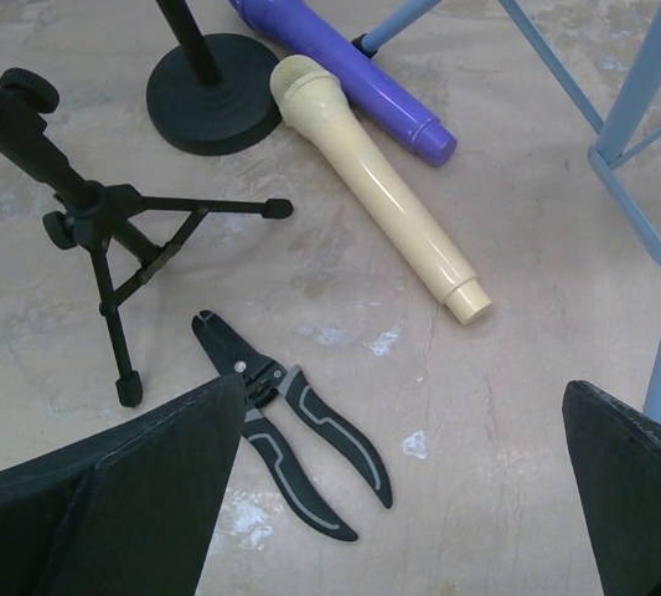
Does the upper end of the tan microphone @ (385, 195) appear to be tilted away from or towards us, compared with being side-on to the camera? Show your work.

Ends: upper (281, 60); lower (478, 316)
Axis, lower to upper (right, down, forward): [-0.54, -0.78, 0.33]
Result: Away

